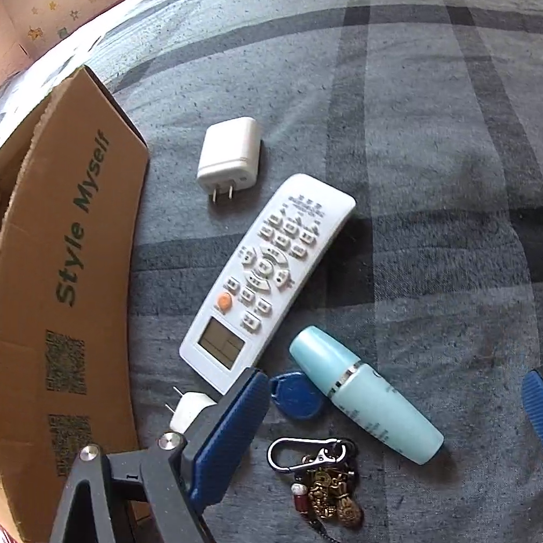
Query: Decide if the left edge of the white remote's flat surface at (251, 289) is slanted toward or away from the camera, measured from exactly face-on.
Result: away from the camera
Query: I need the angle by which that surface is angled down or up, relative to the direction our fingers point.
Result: 30 degrees up
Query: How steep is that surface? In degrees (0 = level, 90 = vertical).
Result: 4 degrees
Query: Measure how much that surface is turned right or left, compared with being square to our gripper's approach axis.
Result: 1 degree left
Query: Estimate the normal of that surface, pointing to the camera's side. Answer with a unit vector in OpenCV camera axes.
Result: x=-0.37, y=-0.27, z=-0.89
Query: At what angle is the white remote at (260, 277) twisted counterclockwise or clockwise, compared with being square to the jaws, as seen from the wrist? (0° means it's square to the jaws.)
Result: 34 degrees clockwise
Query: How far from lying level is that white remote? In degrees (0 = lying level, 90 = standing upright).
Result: 4 degrees
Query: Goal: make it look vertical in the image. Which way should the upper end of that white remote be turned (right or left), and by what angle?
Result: turn it 32 degrees left
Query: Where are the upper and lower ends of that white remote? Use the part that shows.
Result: (328, 180) and (201, 380)
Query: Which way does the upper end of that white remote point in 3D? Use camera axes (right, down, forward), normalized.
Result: x=0.55, y=-0.83, z=0.02
